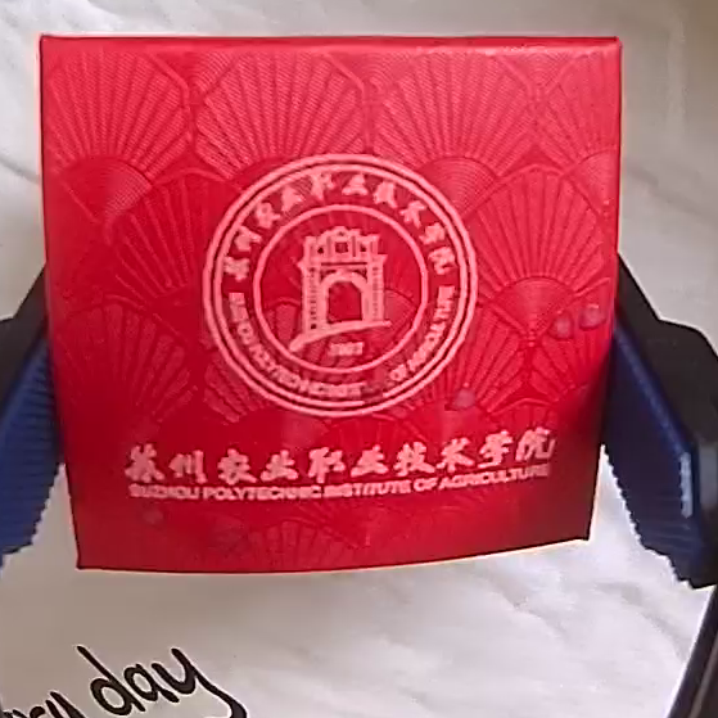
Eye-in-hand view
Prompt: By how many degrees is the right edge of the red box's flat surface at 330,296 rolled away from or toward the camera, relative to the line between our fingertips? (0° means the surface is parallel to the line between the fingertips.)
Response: 4° away

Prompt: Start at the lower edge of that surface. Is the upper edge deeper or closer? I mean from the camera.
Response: closer

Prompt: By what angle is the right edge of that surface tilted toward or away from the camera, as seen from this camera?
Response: 4° away

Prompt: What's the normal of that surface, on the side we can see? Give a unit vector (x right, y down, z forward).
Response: (0.11, 0.39, -0.92)

